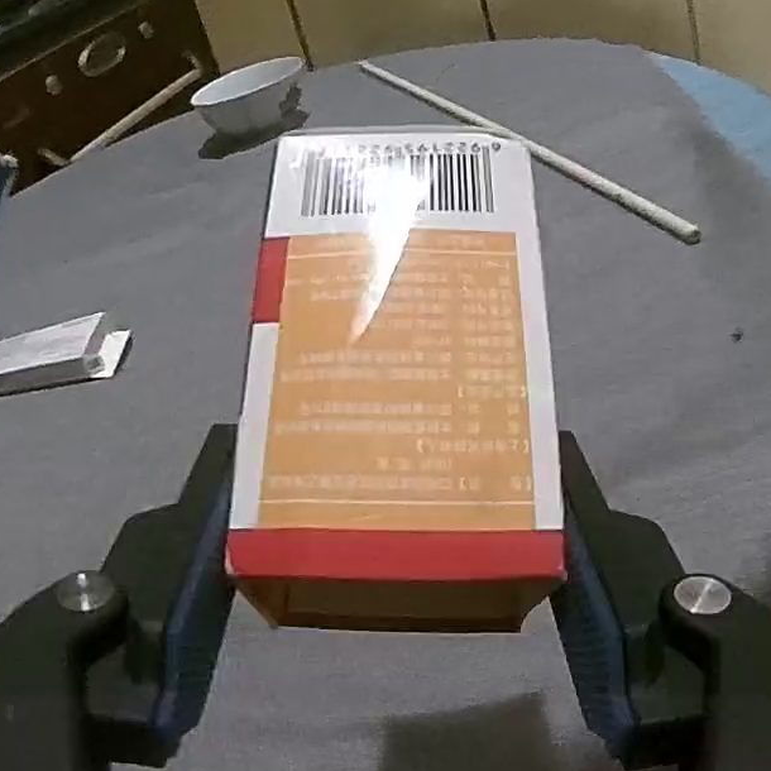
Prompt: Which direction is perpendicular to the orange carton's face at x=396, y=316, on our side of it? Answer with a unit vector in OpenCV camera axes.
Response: [-0.07, -0.42, -0.90]

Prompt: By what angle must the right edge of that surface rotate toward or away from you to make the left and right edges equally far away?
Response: turn it away from me by 4 degrees

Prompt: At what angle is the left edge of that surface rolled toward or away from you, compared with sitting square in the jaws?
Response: away by 5 degrees

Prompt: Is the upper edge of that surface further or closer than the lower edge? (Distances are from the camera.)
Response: further

